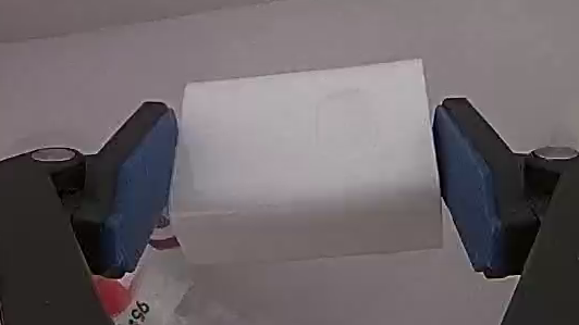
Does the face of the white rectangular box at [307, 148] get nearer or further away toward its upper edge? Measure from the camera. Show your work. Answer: Normal (right, down, forward): x=-0.19, y=-0.54, z=-0.82
Result: further away
